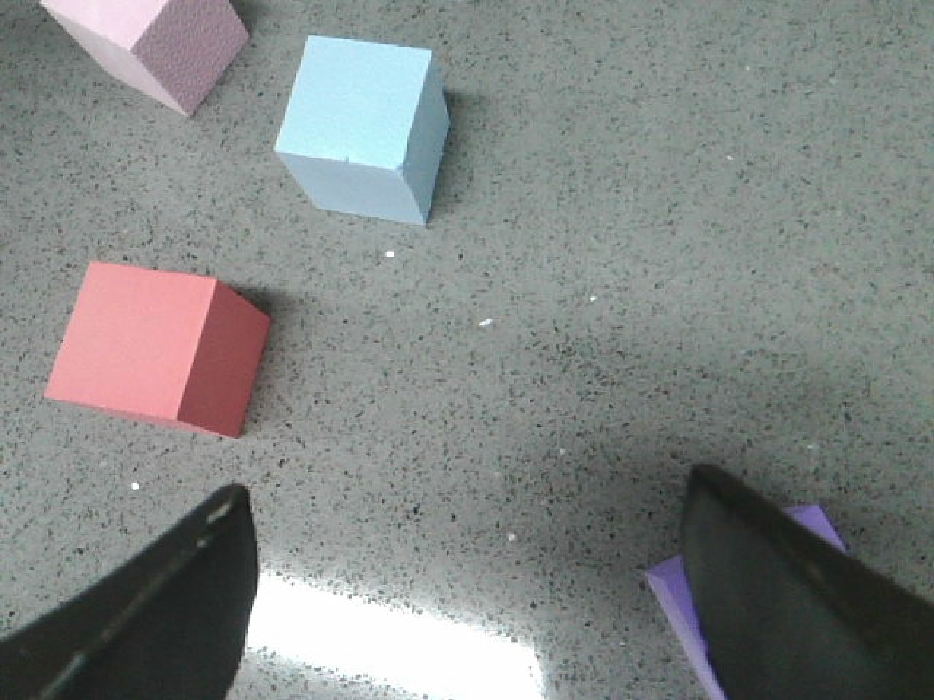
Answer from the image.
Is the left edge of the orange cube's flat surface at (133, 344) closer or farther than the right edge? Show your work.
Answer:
Normal (right, down, forward): x=-0.12, y=-0.24, z=-0.96
Result: farther
